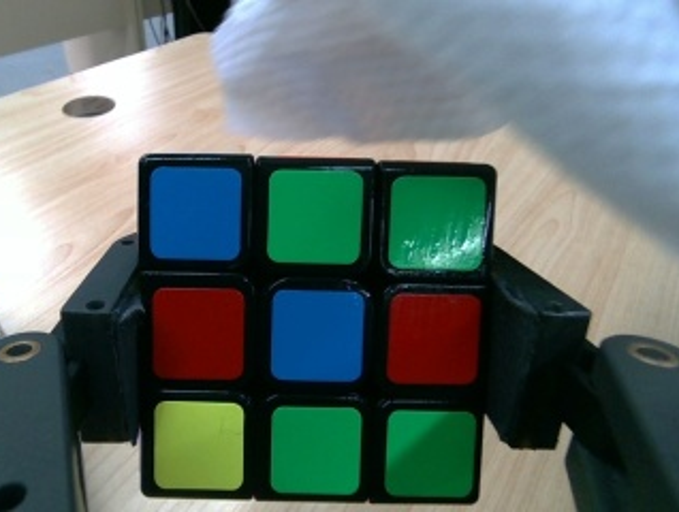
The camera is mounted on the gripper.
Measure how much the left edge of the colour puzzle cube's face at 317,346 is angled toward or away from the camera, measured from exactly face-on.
toward by 4 deg

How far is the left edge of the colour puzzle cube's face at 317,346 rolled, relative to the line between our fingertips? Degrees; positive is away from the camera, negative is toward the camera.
4

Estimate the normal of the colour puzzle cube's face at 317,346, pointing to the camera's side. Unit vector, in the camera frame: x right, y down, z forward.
[0.13, 0.02, -0.99]

